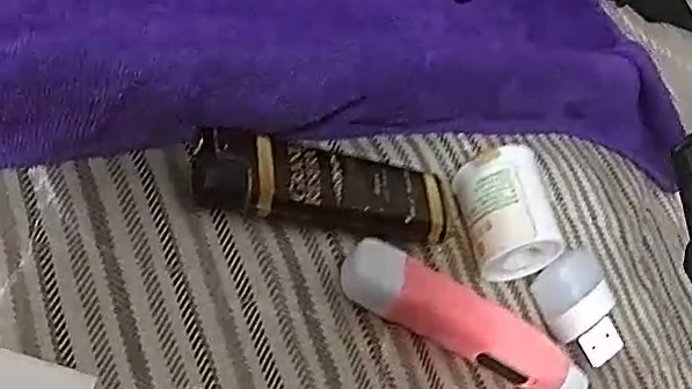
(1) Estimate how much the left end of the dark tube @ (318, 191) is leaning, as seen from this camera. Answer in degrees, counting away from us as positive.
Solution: -27
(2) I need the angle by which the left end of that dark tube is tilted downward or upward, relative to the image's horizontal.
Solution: 13° up
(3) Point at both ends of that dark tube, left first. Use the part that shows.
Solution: (185, 162) and (450, 222)
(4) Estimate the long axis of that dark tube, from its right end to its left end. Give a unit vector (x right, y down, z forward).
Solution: x=-0.86, y=-0.19, z=-0.47
